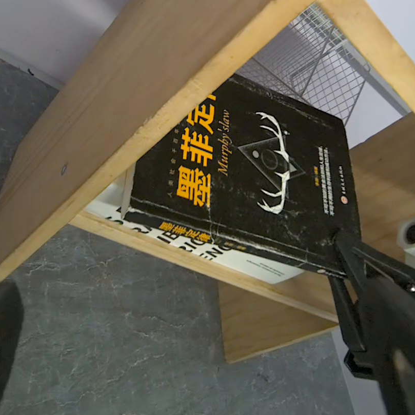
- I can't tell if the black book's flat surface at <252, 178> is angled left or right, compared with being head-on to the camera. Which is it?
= Right.
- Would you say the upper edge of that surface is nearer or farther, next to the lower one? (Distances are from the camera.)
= Farther.
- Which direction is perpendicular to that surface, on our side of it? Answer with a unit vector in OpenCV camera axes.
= [0.49, -0.22, -0.84]
